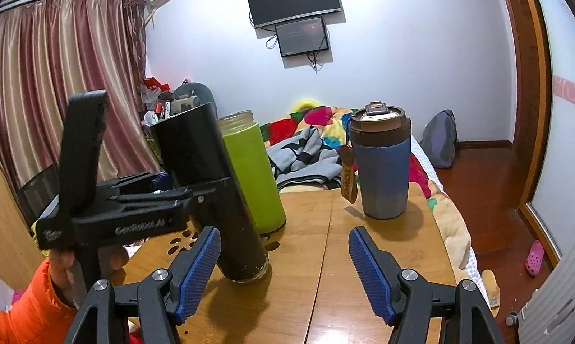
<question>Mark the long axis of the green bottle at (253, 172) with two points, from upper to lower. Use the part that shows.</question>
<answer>(233, 113) and (275, 230)</answer>
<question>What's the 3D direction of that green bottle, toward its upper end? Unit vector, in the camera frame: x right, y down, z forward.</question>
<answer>(-0.26, -0.88, -0.39)</answer>
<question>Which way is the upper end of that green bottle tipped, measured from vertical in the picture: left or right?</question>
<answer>left</answer>
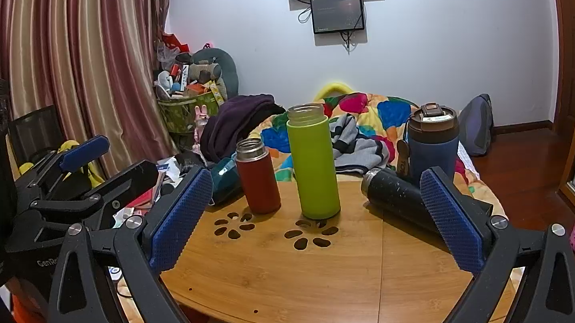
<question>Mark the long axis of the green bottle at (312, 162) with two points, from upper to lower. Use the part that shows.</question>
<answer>(300, 104) and (325, 218)</answer>
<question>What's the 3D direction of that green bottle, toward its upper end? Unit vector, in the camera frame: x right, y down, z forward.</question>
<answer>(-0.22, -0.90, -0.39)</answer>
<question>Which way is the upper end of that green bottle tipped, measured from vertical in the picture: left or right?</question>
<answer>left</answer>
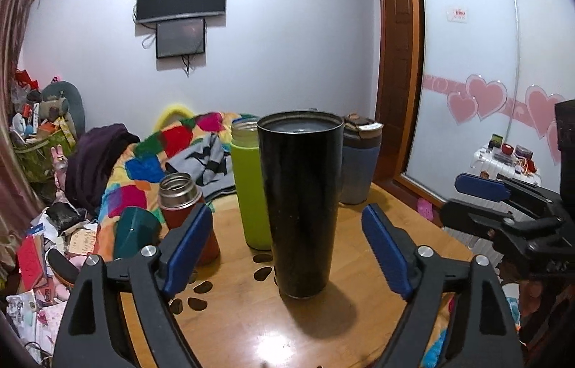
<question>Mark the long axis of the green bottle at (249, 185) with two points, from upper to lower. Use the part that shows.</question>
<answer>(241, 118) and (259, 251)</answer>
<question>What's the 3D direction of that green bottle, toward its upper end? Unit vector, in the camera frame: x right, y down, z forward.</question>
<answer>(-0.04, -0.87, -0.50)</answer>
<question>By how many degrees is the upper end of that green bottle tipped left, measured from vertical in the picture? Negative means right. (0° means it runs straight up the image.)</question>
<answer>8</answer>
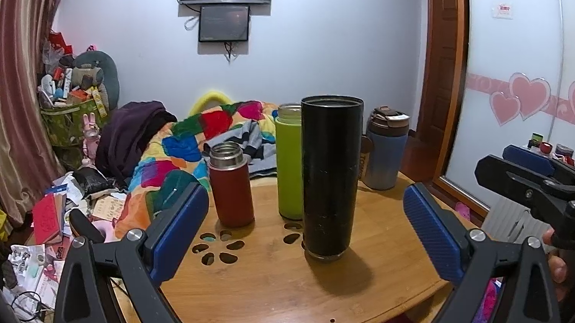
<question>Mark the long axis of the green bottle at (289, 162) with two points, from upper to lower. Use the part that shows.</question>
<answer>(287, 103) and (292, 220)</answer>
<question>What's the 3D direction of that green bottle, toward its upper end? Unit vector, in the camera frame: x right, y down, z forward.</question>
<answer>(-0.04, -0.91, -0.41)</answer>
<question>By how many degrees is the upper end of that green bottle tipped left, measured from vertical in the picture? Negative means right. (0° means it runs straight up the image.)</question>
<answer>3</answer>
